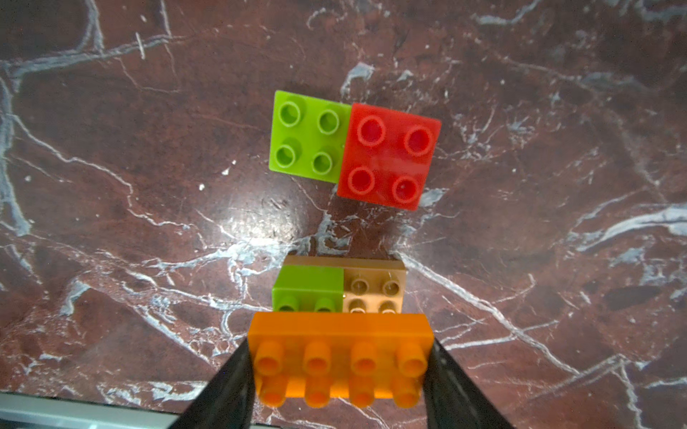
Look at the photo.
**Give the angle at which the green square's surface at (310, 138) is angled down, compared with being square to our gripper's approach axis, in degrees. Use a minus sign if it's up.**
-8

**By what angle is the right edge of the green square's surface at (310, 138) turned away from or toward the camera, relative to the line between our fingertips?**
3 degrees toward.

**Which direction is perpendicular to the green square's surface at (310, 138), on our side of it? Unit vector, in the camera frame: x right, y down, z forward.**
(-0.05, 0.33, -0.94)

